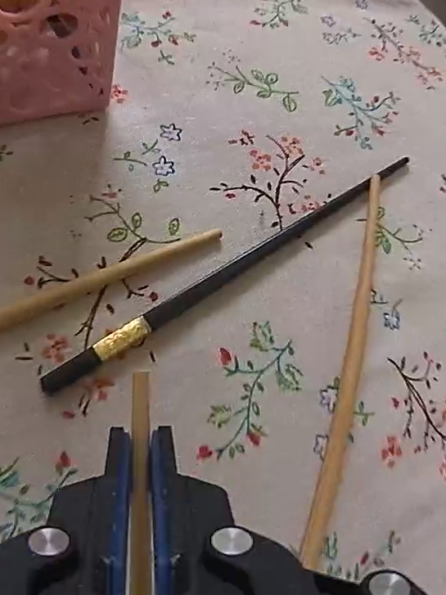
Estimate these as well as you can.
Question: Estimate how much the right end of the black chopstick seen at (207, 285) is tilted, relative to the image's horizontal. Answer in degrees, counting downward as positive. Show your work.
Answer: Ends: right (371, 181); left (42, 389)
Result: -32

